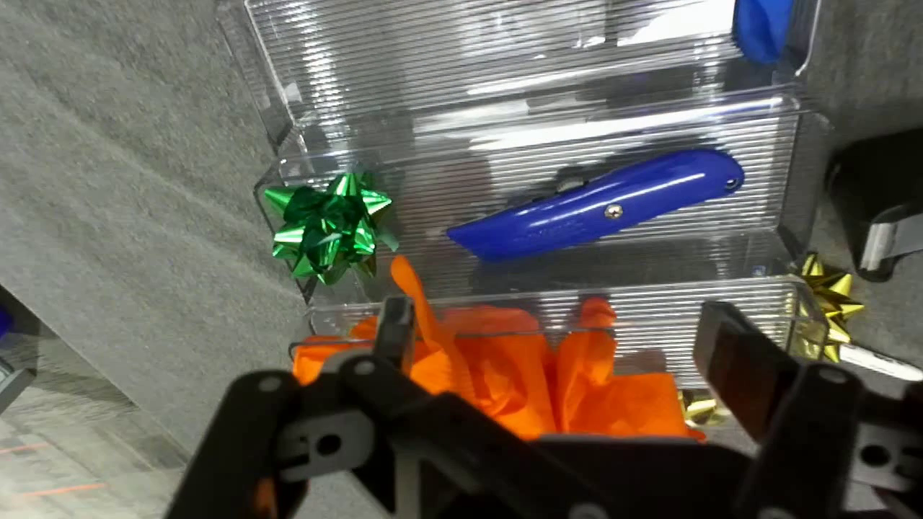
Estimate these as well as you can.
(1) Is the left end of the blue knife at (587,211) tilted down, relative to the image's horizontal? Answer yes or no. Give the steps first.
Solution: Ends: left (453,256); right (740,159)
Result: yes
